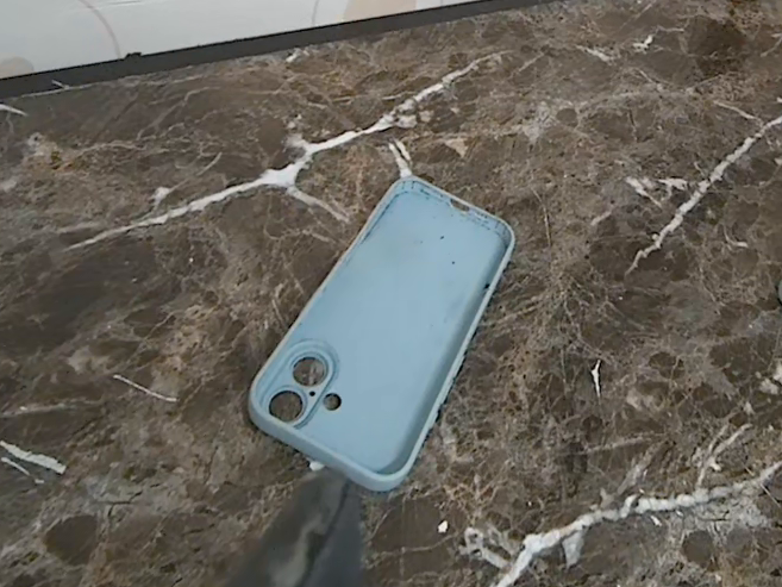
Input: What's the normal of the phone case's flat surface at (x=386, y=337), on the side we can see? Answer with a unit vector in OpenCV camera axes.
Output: x=0.14, y=-0.58, z=-0.80
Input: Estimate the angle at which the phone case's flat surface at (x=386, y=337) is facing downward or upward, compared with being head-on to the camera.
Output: upward by 34°
